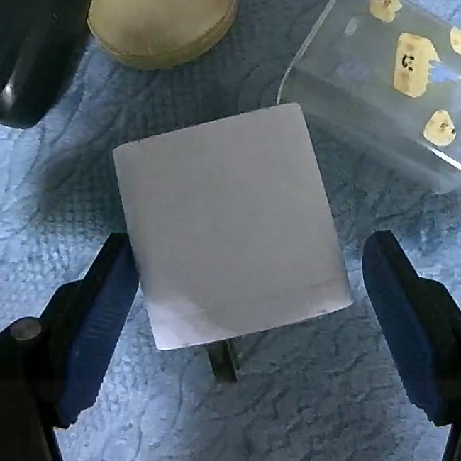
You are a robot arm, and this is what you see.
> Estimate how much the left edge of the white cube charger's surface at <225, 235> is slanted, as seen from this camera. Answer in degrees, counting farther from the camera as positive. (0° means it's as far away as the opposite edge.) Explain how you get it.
Normal (right, down, forward): x=-0.07, y=-0.01, z=-1.00
Result: 5
